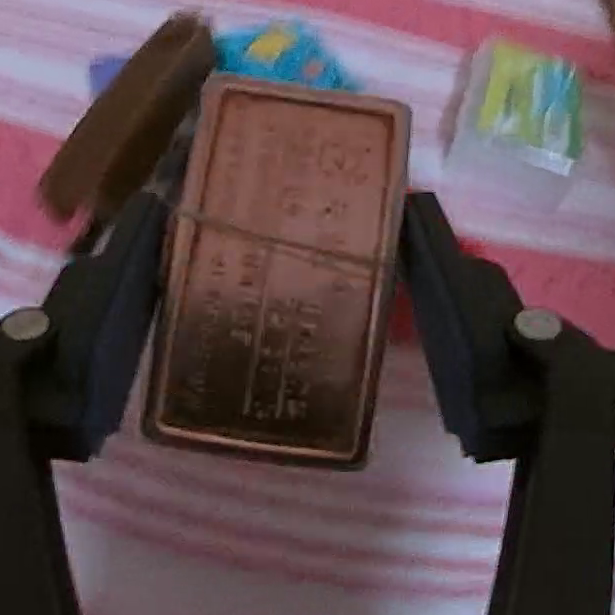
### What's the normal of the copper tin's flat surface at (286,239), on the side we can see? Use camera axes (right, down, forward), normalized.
[0.08, -0.13, -0.99]

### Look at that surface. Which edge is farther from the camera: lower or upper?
Upper.

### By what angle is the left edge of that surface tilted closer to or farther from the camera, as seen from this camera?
3 degrees closer.

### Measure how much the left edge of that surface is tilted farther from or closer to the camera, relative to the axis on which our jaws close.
2 degrees closer.

